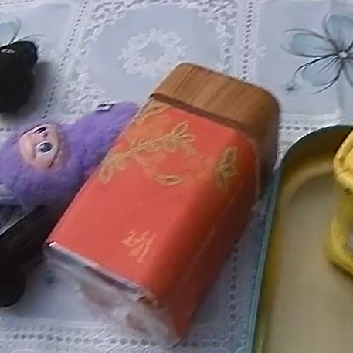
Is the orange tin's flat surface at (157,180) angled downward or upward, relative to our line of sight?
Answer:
upward
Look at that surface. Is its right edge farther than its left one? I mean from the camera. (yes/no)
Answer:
no
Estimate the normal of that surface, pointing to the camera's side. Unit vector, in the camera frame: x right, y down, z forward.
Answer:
x=-0.12, y=-0.56, z=-0.82
